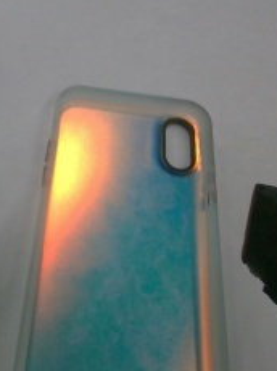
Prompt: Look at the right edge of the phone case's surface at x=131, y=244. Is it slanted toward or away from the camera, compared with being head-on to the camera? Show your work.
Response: Normal (right, down, forward): (0.28, -0.41, -0.87)
Result: away

